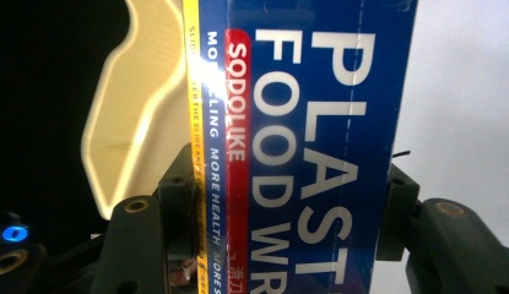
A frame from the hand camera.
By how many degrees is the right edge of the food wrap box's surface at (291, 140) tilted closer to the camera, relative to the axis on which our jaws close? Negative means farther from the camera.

-2

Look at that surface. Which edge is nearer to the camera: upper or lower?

The upper edge.

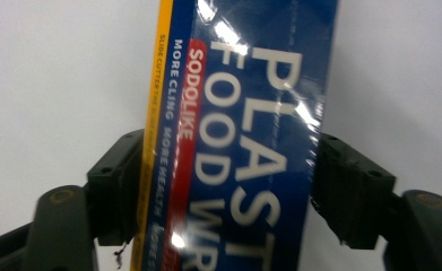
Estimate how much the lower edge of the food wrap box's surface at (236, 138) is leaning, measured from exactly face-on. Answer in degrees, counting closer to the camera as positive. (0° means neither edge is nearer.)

-2

